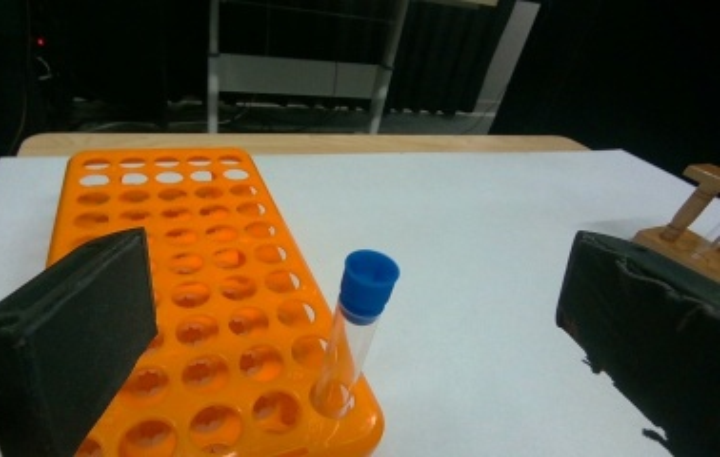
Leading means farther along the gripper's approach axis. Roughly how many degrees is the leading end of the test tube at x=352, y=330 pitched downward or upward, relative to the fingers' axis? down by 70 degrees
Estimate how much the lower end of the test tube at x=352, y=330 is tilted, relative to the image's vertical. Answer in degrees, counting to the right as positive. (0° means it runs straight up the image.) -17
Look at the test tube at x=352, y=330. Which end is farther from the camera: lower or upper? lower
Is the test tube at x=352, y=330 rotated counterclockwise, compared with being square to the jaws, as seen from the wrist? no
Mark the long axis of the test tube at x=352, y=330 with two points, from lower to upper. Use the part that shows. x=326, y=415 and x=376, y=251
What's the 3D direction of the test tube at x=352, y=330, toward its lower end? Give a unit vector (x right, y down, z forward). (-0.20, 0.79, 0.58)
